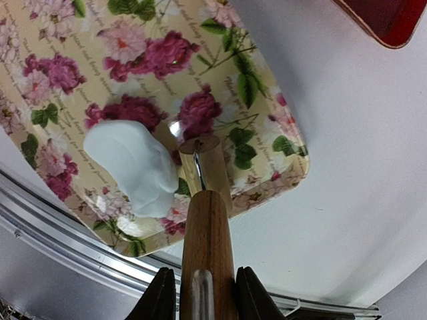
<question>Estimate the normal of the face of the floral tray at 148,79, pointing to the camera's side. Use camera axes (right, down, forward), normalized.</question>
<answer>(0.02, 0.46, -0.89)</answer>
